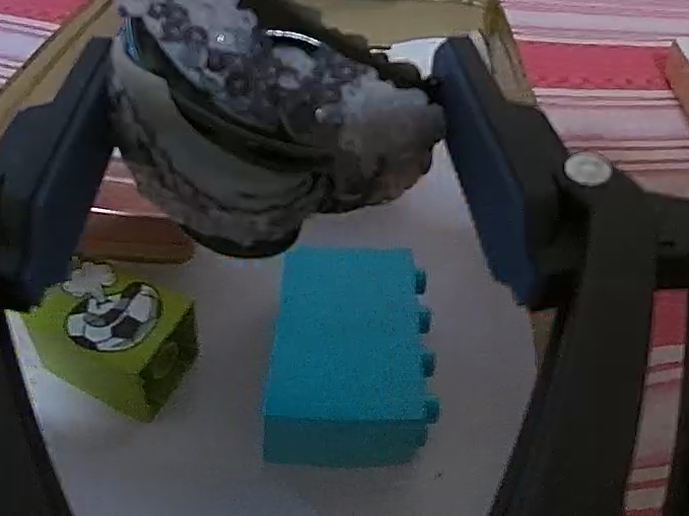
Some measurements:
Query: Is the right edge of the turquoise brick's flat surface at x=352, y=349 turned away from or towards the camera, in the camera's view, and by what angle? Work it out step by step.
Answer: Normal (right, down, forward): [0.07, -0.65, -0.76]
Result: 6° away from the camera
